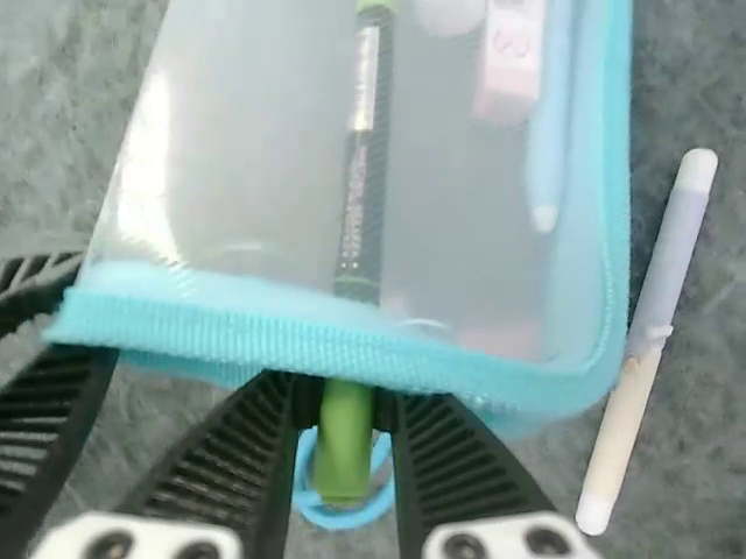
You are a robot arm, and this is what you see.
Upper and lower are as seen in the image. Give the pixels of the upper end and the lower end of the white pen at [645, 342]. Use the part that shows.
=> [703, 149] and [587, 533]
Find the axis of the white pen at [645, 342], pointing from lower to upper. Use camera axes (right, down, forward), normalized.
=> (0.28, -0.96, -0.02)
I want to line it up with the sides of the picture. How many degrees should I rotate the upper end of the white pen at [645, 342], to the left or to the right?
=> Turn it to the left by 17°
